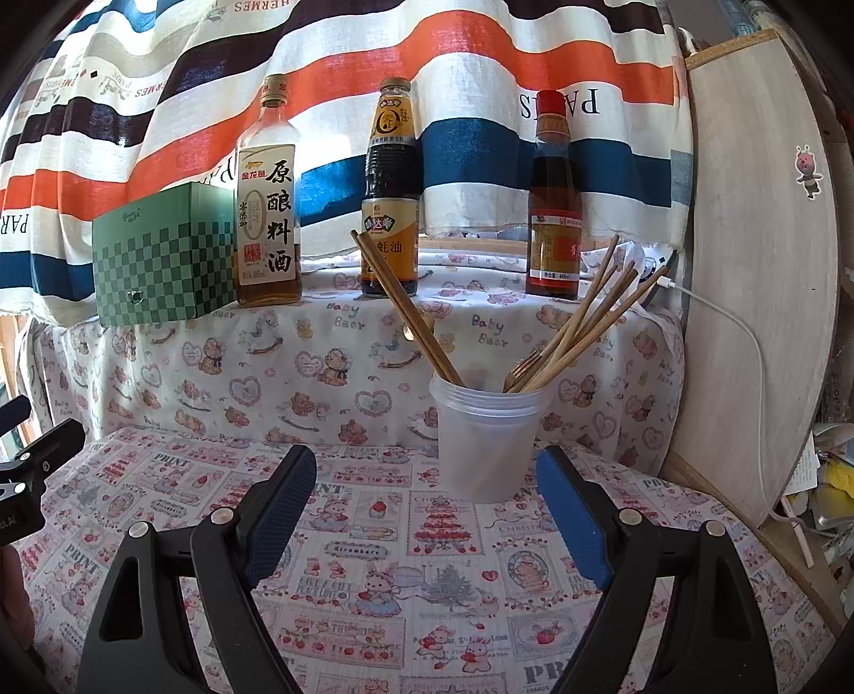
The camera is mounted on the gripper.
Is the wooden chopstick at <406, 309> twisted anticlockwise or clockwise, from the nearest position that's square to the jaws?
anticlockwise
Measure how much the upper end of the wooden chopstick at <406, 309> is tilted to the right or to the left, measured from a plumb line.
left by 32 degrees
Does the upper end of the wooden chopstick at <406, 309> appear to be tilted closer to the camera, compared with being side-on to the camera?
yes
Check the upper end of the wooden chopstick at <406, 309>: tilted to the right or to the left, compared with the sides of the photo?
left
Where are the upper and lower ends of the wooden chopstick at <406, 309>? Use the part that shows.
<354, 228> and <458, 390>
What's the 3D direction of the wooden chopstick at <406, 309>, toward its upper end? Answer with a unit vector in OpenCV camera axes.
x=-0.51, y=-0.79, z=-0.33
